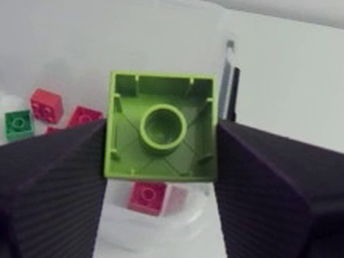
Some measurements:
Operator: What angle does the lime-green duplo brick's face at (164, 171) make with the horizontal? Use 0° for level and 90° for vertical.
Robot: 17 degrees
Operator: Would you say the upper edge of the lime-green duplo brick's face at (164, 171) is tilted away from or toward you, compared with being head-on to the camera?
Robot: away from me
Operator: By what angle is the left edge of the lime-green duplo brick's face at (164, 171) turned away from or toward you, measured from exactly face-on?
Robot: 3 degrees toward me
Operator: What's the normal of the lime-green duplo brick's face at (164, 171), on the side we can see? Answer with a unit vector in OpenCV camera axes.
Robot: [0.08, -0.27, -0.96]
